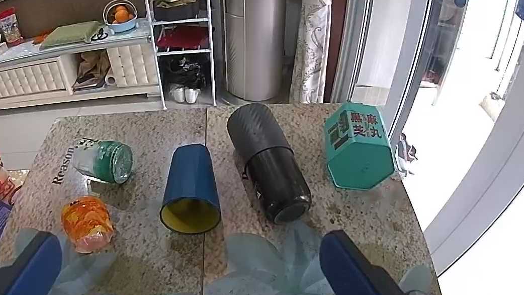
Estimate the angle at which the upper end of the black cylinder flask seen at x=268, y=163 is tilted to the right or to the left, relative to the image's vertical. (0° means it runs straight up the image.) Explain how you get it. Ends: upper x=242, y=106; lower x=293, y=221
Result: To the left by 24°.
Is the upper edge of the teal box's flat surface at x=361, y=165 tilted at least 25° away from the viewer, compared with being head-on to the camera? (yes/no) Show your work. Normal (right, down, forward): [-0.08, 0.68, -0.73]
Result: No.
